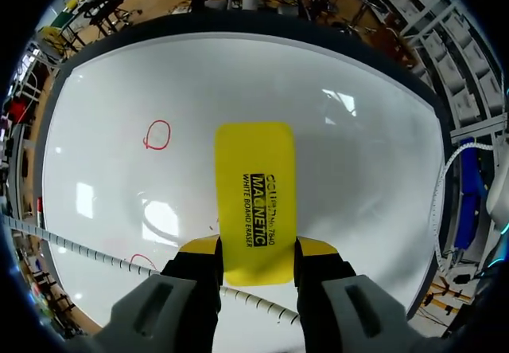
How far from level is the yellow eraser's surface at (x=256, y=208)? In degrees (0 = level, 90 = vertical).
1 degree
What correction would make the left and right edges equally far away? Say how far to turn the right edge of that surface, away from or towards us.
Turn it towards us by 4 degrees
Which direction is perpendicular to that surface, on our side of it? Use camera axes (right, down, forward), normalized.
[0.05, -0.05, -1.00]
